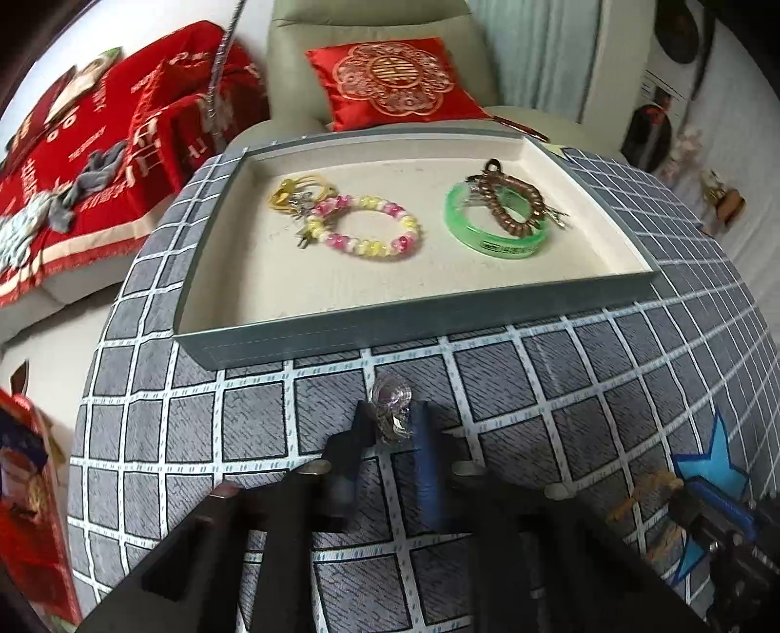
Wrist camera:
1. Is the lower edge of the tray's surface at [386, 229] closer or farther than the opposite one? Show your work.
Normal (right, down, forward): x=0.00, y=-0.60, z=-0.80
Result: closer
